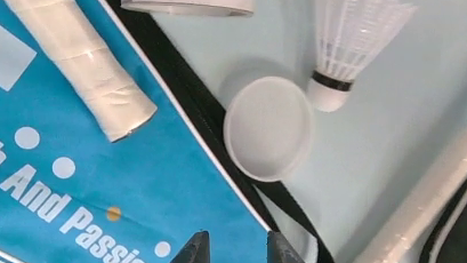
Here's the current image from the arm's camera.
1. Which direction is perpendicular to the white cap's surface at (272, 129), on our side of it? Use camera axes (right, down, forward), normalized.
[0.41, 0.14, -0.90]
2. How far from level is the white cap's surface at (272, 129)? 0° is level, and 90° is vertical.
1 degree
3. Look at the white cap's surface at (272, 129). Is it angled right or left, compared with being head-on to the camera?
right
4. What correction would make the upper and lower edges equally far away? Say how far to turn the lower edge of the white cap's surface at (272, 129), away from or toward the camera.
turn it 9 degrees toward the camera
